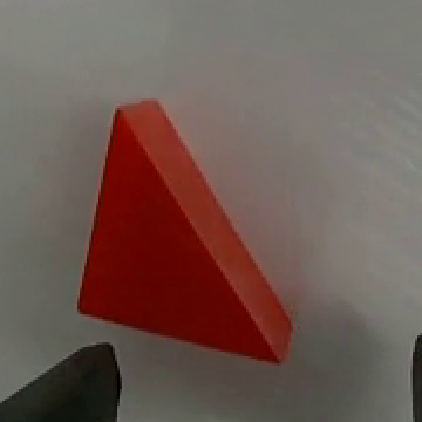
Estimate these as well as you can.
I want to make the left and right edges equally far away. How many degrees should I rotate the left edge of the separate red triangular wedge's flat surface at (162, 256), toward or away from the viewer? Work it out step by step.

Normal (right, down, forward): [-0.16, 0.17, -0.97]
Result: turn it toward the viewer by 12°

